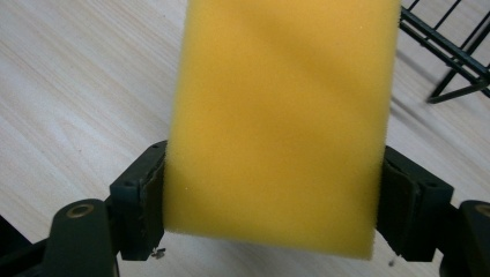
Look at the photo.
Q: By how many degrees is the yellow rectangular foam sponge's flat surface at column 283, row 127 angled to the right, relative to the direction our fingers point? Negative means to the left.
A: -3
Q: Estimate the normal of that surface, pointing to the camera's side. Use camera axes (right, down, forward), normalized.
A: x=-0.04, y=0.01, z=-1.00
